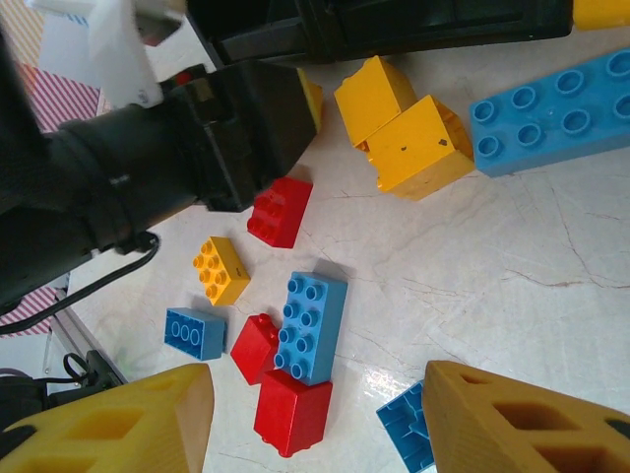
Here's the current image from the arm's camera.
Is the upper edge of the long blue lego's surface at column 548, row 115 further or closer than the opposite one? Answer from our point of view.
further

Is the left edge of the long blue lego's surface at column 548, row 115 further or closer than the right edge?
further

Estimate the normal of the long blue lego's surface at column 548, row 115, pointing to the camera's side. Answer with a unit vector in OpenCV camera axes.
x=-0.68, y=-0.10, z=-0.73

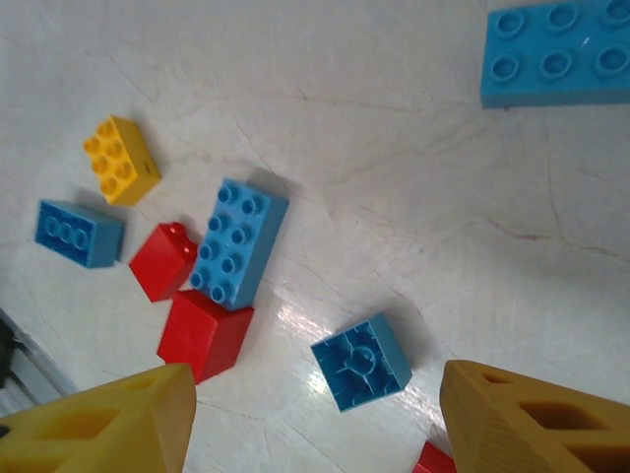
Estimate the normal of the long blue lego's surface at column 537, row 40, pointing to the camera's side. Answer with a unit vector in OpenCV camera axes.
x=-0.43, y=0.00, z=-0.90

